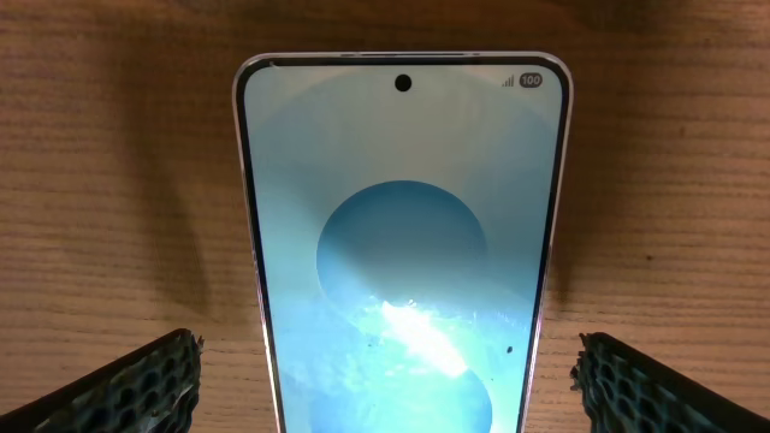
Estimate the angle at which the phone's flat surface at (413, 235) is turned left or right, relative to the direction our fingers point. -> Right by 2 deg.
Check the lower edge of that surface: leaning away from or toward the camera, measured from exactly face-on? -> Away.
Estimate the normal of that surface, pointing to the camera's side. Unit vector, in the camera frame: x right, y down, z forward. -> x=0.02, y=0.30, z=-0.95
